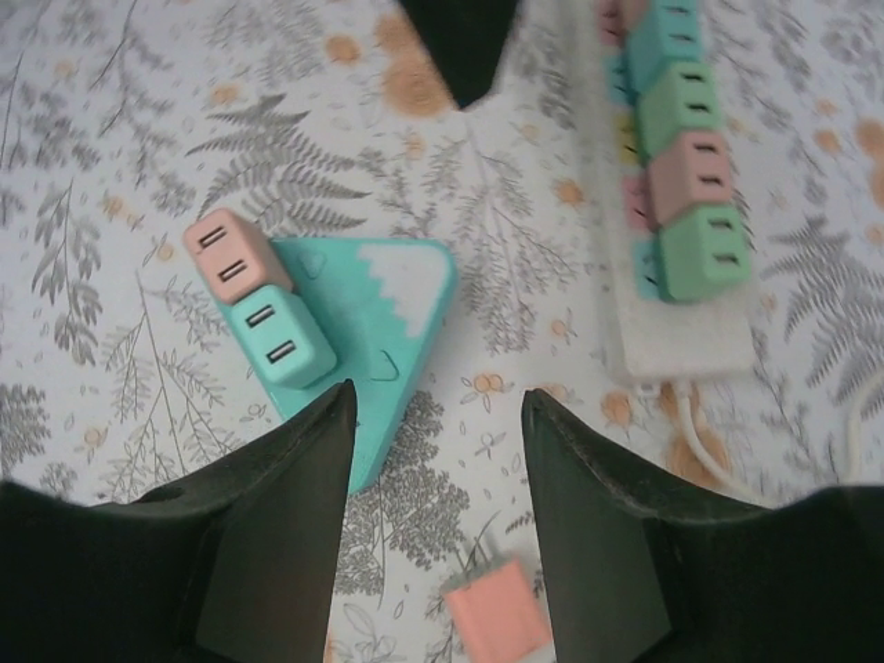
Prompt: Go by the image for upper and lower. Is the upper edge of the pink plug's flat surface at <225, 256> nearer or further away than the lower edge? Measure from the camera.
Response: Further away

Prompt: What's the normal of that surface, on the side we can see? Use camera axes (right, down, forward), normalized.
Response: x=-0.05, y=-0.15, z=-0.99

